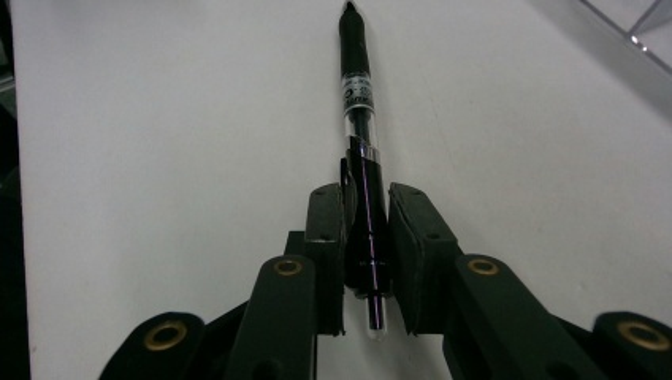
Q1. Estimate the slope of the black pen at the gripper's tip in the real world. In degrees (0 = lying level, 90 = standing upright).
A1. 1 degree.

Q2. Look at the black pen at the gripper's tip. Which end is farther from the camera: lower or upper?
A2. The upper end.

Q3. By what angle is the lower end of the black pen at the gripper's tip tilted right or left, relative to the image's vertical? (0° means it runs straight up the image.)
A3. Right by 3 degrees.

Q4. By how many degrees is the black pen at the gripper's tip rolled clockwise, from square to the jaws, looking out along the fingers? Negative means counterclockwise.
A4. -1

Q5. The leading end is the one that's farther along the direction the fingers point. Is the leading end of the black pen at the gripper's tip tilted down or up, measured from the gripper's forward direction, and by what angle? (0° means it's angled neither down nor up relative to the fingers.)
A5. Up by 46 degrees.

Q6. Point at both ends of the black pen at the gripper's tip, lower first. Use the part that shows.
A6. (371, 339) and (352, 1)

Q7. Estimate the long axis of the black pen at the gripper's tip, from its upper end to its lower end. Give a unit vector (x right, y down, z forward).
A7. x=0.02, y=0.90, z=-0.43

